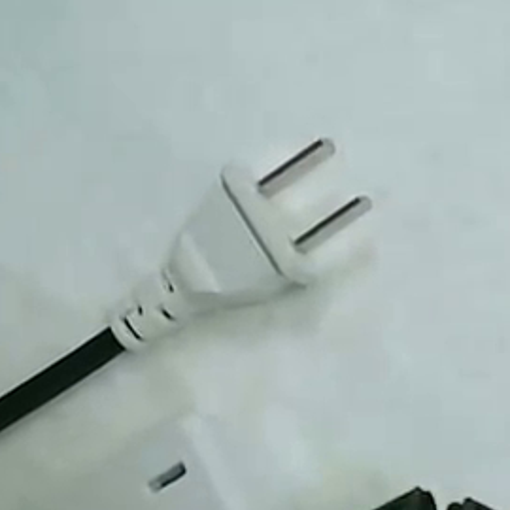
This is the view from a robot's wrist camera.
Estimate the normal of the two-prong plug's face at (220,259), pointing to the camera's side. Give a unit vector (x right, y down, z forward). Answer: x=-0.42, y=0.01, z=-0.91
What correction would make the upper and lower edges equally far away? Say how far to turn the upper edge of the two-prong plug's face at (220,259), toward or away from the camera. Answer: turn it away from the camera by 1 deg
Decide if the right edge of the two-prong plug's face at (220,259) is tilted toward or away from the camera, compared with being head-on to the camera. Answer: toward the camera
